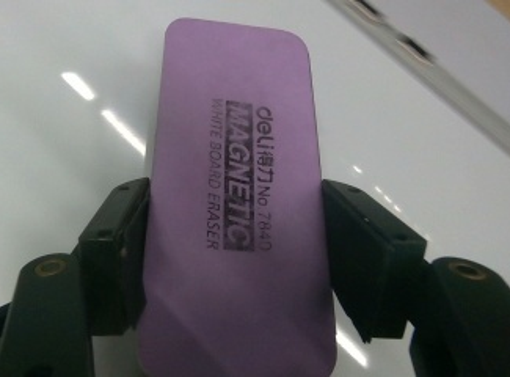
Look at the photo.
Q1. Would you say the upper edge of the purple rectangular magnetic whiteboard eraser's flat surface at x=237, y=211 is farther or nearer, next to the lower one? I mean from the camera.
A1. farther

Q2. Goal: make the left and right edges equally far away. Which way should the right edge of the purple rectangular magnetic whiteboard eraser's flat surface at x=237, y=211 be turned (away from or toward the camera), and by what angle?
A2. turn it toward the camera by 11°

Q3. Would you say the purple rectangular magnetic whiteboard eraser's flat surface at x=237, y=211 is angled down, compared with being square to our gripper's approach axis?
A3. nope

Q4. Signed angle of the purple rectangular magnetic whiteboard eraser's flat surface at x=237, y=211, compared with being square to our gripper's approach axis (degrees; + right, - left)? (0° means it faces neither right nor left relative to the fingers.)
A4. 5

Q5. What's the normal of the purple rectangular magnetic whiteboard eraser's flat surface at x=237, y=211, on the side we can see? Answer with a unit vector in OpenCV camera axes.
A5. (0.23, -0.26, -0.94)

